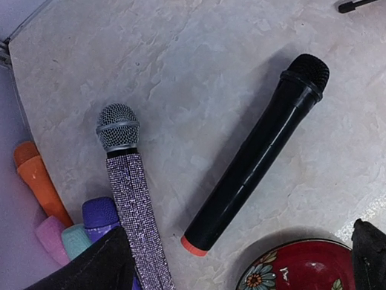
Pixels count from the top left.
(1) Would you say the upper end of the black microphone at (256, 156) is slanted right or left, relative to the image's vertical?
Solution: right
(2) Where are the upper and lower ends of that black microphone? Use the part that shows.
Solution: (318, 58) and (190, 252)
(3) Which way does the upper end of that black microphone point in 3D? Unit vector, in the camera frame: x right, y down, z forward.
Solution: [0.53, -0.83, -0.17]
